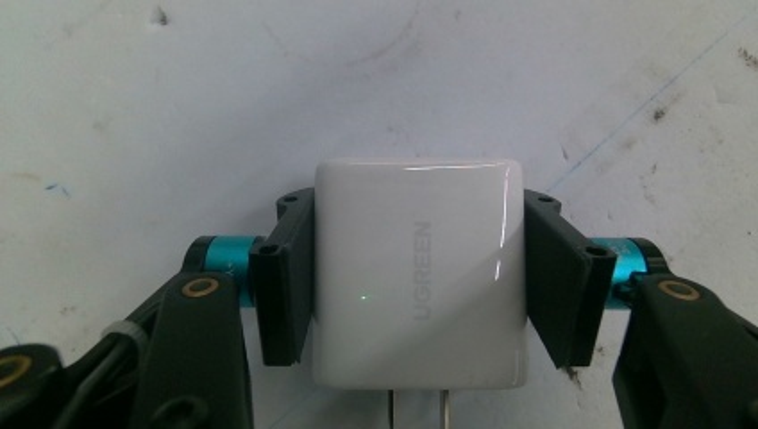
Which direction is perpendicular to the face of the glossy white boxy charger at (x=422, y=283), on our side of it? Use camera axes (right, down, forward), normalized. [-0.04, -0.07, -1.00]
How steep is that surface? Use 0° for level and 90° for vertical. 2°
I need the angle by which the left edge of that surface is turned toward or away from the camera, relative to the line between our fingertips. away from the camera by 2°
